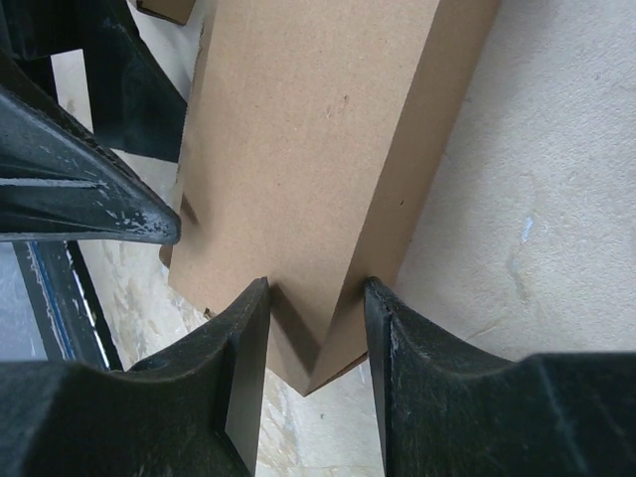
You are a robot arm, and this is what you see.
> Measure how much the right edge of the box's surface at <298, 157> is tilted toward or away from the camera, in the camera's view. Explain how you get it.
Normal (right, down, forward): x=-0.59, y=0.09, z=-0.80
Result: 39 deg toward
